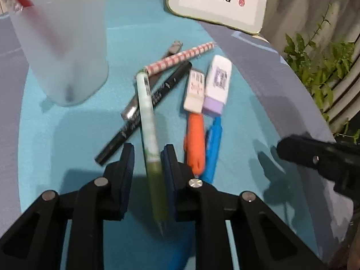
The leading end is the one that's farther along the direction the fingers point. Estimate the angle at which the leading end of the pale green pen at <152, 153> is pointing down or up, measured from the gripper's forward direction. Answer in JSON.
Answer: {"direction": "up", "degrees": 47}
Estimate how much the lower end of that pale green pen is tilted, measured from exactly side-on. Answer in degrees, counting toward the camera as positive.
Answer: 15
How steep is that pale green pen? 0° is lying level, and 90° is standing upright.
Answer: 6°
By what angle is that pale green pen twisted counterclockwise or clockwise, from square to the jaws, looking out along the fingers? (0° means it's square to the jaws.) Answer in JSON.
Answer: {"direction": "counterclockwise", "degrees": 10}
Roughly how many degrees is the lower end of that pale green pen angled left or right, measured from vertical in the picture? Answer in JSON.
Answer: {"direction": "right", "degrees": 8}
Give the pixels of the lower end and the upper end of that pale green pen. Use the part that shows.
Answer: <163, 235> and <141, 70>
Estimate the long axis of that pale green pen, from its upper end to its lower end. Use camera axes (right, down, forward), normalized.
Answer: (0.19, 0.94, -0.29)
